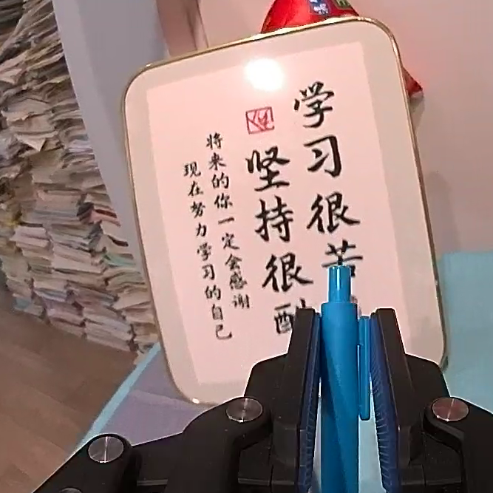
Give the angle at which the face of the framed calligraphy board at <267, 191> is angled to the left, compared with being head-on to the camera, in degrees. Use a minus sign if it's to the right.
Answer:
13
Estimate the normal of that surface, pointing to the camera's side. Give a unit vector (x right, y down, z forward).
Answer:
x=-0.27, y=0.11, z=-0.96
